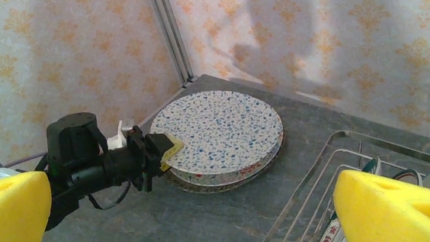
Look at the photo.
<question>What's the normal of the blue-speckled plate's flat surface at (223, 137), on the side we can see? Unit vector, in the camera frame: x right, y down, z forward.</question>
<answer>[-0.08, -0.79, -0.61]</answer>
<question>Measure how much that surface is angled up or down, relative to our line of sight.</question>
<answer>49° up</answer>
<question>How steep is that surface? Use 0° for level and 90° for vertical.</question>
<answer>10°</answer>
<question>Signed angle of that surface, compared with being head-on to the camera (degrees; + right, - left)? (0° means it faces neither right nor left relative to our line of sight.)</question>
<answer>-6</answer>
